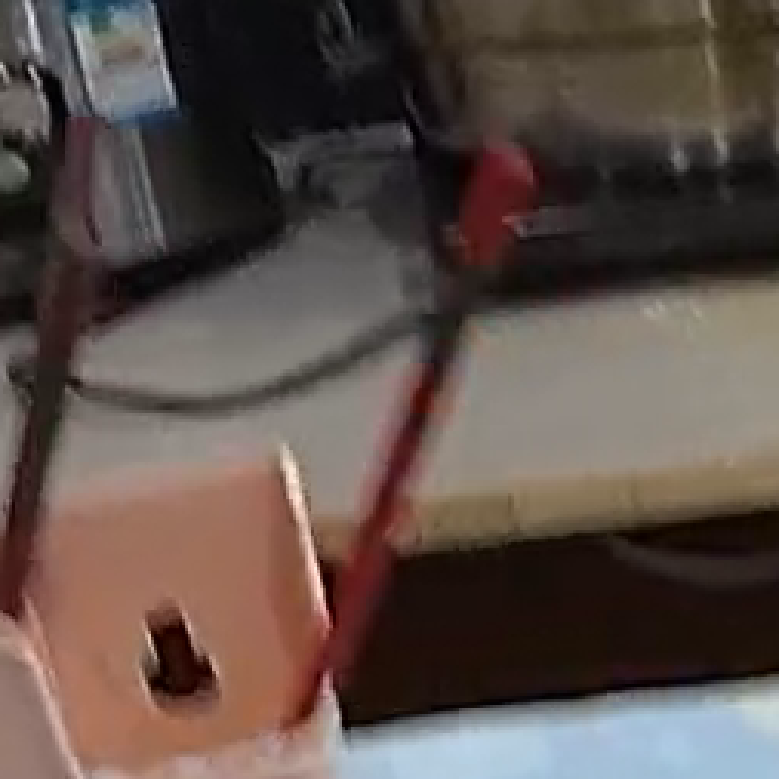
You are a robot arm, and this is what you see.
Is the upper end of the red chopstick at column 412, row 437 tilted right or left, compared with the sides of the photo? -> right
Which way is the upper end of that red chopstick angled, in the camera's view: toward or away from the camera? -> toward
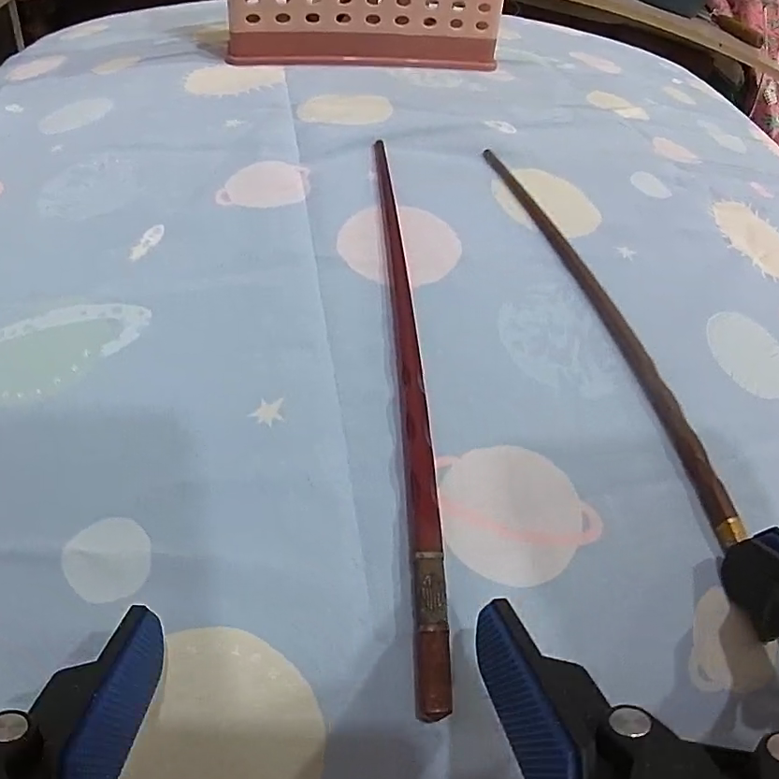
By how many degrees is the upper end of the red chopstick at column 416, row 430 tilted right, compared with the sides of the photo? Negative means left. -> -6
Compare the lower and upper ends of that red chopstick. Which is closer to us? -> lower
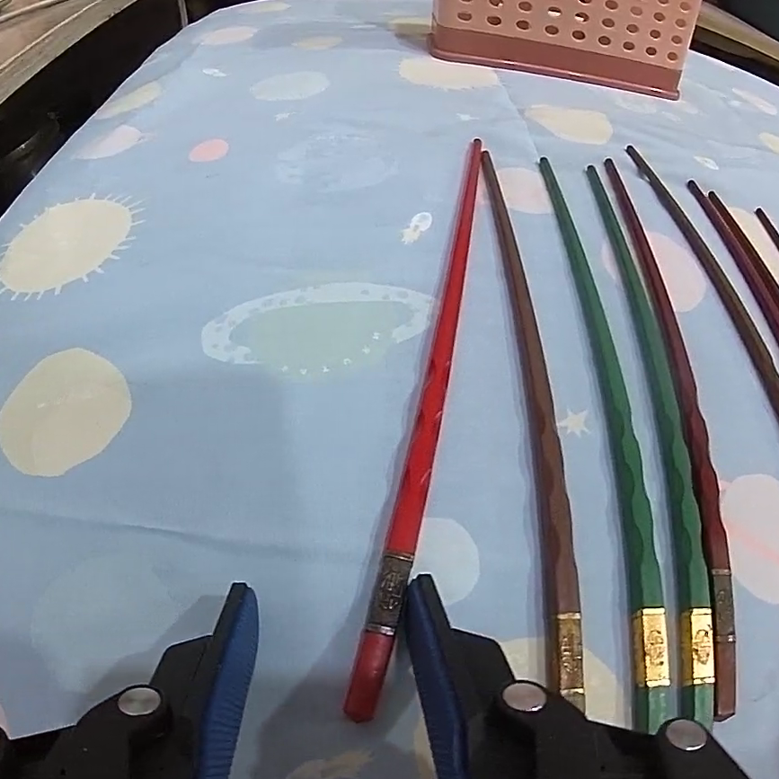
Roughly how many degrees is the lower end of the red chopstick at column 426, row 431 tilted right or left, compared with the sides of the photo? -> 12 degrees left
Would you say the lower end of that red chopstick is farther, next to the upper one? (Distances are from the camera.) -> no
